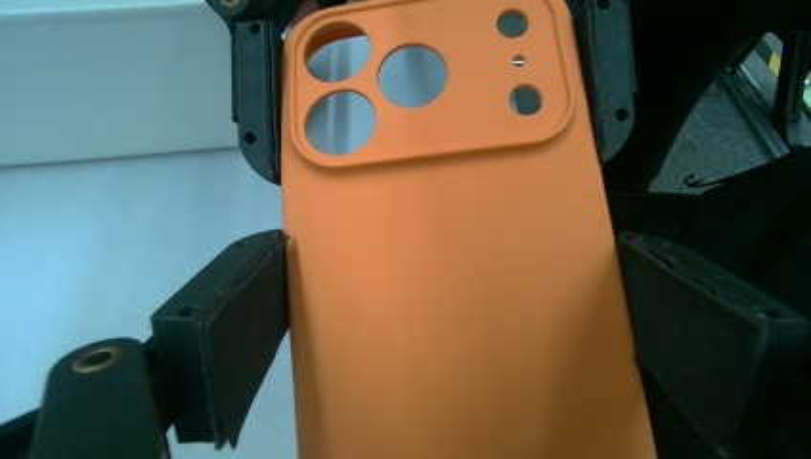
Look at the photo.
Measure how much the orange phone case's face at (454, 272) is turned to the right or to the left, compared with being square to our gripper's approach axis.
3° left
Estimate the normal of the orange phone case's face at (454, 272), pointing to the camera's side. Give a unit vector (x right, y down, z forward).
[-0.04, -0.20, -0.98]
